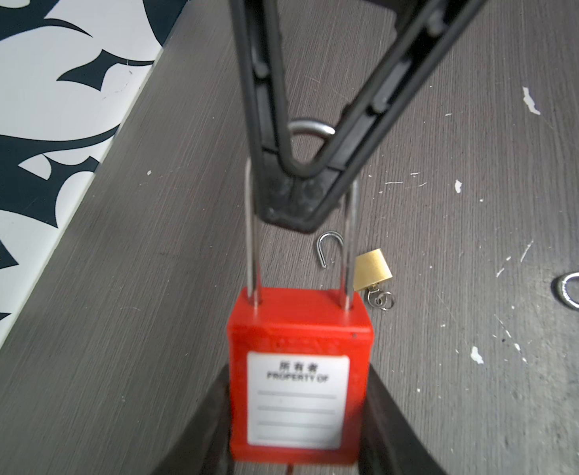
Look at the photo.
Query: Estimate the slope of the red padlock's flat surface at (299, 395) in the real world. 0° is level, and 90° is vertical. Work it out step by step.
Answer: Normal (right, down, forward): x=-0.07, y=0.21, z=-0.98
Up: x=-0.29, y=-0.36, z=-0.89
Result: 36 degrees
